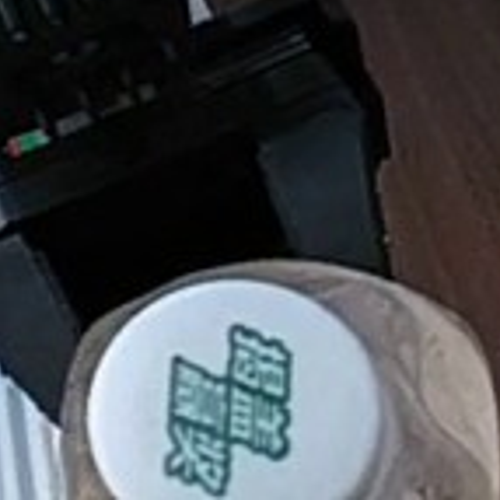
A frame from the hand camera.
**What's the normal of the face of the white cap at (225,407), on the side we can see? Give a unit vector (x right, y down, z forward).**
x=-0.12, y=-0.24, z=-0.96

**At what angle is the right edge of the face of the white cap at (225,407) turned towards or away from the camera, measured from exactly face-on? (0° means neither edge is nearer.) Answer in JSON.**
{"direction": "towards", "degrees": 8}

